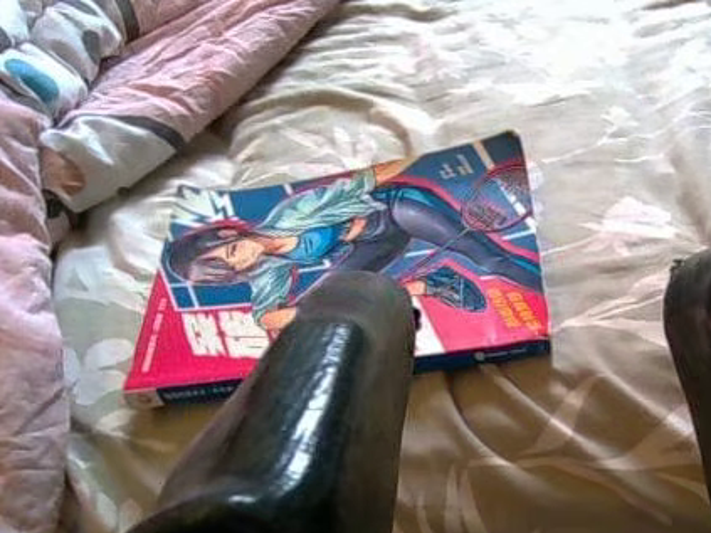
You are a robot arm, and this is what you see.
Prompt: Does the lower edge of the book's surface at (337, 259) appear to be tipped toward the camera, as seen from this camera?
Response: yep

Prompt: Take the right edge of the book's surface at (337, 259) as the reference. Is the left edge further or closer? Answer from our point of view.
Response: further

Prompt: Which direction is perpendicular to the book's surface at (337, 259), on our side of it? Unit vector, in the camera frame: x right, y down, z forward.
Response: x=-0.28, y=-0.71, z=-0.65

